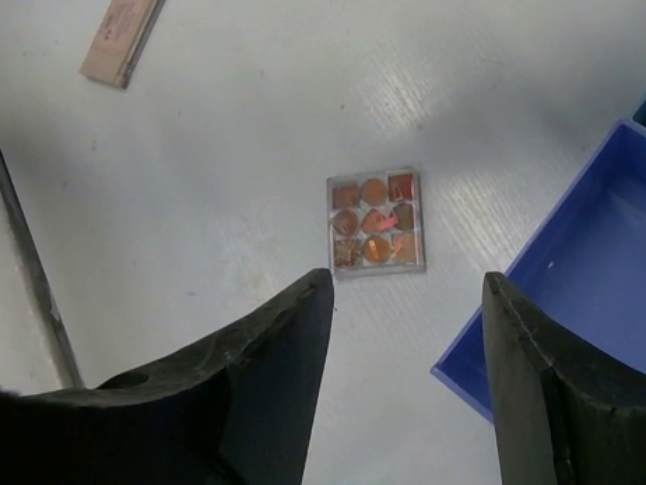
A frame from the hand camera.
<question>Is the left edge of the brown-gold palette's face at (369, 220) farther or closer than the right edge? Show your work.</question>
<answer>Normal (right, down, forward): [-0.43, -0.16, -0.89]
Result: Farther</answer>
